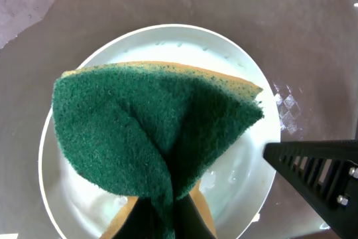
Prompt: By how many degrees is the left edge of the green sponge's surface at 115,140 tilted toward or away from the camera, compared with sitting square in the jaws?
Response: away by 5 degrees

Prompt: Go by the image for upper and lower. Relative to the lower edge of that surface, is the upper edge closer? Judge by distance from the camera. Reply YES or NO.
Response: YES

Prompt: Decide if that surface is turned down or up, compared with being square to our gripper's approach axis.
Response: up

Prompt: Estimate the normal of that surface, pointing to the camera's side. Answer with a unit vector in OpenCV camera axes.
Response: x=-0.03, y=0.09, z=-1.00

